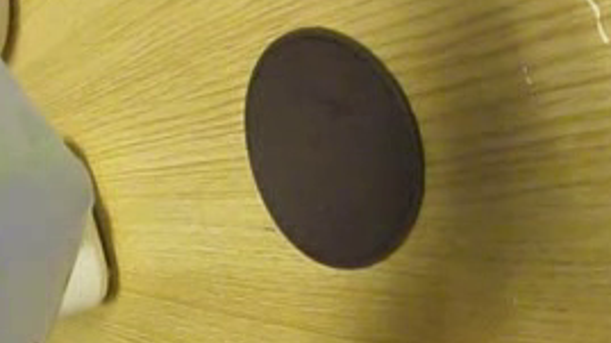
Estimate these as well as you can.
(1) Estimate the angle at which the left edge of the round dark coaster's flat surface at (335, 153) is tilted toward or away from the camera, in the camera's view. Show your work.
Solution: Normal (right, down, forward): (-0.66, 0.23, -0.71)
Result: Away from the camera by 40°.
